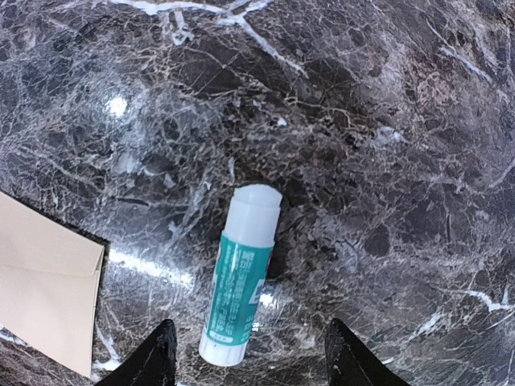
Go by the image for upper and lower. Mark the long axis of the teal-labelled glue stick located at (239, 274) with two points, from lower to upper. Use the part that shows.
(217, 365) and (260, 183)
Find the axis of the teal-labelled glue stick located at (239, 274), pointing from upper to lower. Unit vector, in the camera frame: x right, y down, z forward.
[-0.22, 0.97, 0.09]
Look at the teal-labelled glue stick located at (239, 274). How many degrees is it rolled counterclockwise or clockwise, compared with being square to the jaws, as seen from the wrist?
CW by 14°
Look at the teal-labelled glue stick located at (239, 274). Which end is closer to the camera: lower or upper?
upper
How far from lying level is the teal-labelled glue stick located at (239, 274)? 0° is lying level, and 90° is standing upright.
1°
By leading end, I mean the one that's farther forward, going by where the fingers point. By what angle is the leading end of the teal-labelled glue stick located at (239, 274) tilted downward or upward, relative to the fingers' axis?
up by 70°
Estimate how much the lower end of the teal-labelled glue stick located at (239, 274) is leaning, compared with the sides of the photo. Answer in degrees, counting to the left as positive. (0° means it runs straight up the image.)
13
